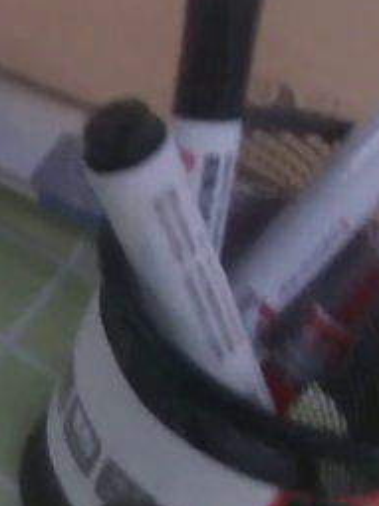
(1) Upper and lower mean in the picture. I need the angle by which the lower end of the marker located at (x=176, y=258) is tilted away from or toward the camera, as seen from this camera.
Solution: 35 degrees away
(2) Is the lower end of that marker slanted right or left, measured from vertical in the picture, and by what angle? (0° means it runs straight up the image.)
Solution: 25 degrees right
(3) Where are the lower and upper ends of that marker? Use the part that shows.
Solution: (x=249, y=413) and (x=105, y=106)
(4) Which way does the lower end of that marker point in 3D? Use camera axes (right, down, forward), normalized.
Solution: [0.34, 0.76, 0.56]
